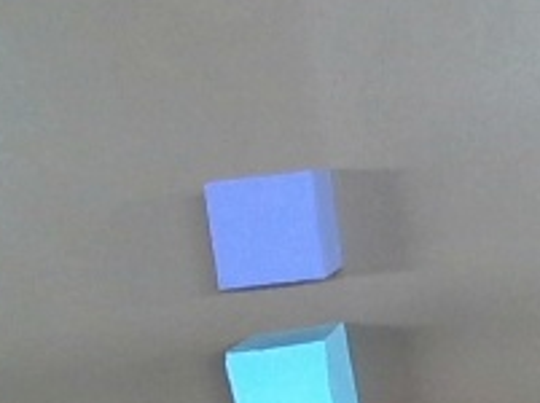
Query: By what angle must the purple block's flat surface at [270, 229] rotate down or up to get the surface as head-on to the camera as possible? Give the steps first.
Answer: Normal (right, down, forward): x=-0.25, y=0.12, z=-0.96
Result: Turn it up by 9 deg
